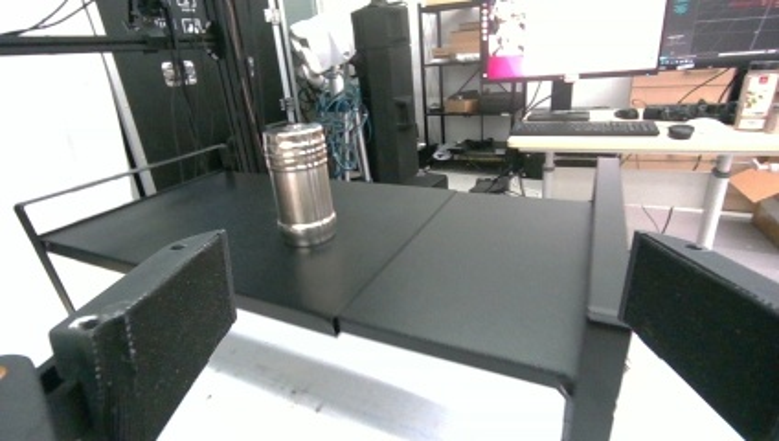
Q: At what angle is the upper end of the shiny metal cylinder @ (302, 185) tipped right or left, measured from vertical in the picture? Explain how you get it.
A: Ends: upper (291, 124); lower (312, 245)
Result: 10 deg left
